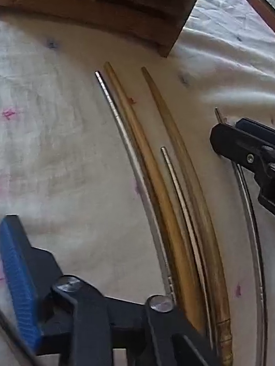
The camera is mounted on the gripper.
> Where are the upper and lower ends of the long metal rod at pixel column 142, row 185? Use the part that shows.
column 97, row 70 and column 171, row 304
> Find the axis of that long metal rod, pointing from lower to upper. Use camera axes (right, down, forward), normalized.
[-0.32, -0.89, 0.32]
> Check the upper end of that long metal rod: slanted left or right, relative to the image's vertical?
Left
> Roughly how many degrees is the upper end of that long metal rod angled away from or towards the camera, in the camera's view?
20° away from the camera
